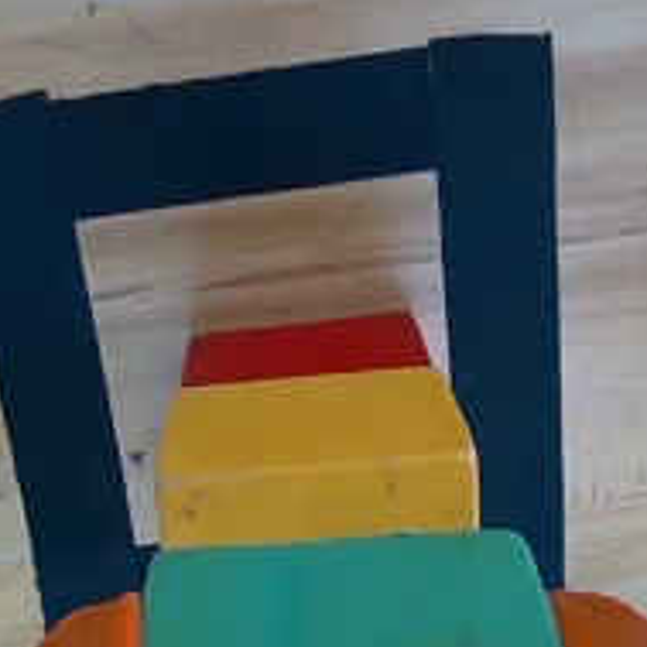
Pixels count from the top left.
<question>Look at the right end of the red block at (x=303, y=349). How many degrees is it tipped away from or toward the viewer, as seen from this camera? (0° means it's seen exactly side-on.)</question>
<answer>2° toward the viewer</answer>
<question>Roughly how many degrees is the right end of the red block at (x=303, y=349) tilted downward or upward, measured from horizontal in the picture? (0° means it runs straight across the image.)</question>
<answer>6° upward</answer>
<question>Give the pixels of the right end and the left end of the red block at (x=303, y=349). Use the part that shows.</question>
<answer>(x=427, y=336) and (x=180, y=363)</answer>
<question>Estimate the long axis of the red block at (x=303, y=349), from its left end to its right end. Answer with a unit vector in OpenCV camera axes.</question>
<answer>[0.99, -0.11, -0.02]</answer>
